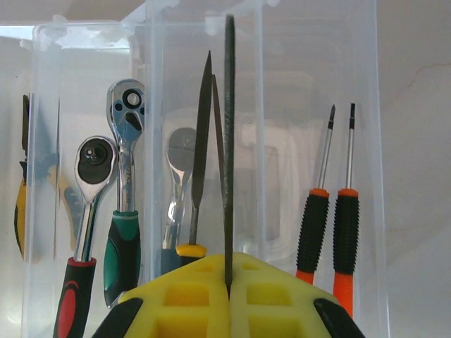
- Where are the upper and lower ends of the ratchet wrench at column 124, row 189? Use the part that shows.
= column 127, row 78 and column 122, row 305
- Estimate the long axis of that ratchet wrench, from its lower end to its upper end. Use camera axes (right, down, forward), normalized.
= (-0.01, -1.00, 0.08)
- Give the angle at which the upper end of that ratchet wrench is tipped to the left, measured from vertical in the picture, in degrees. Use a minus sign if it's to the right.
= -1
